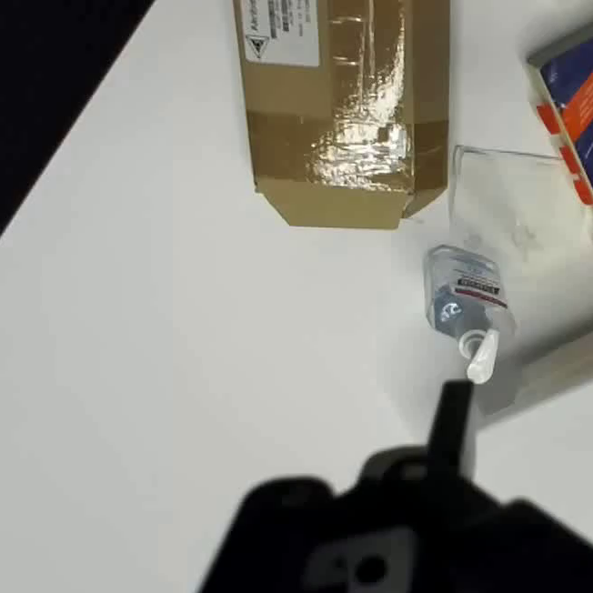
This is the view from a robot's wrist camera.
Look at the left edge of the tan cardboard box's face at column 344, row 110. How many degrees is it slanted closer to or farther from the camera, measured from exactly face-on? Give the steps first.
Normal (right, down, forward): [-0.18, 0.44, -0.88]
Result: Farther by 7 deg.
